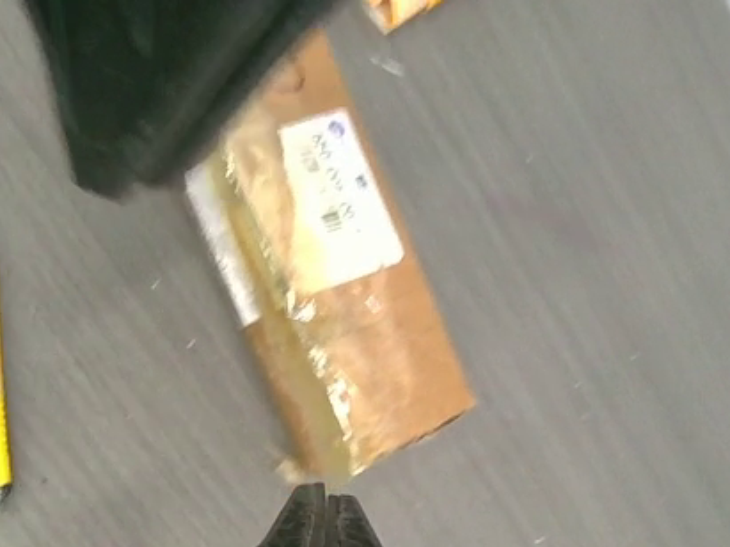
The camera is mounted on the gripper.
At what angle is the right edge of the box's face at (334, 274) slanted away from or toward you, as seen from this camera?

Away from me by 25 deg

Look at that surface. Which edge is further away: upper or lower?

The upper edge

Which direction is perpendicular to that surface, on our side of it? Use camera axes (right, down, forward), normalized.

x=0.45, y=-0.27, z=-0.85

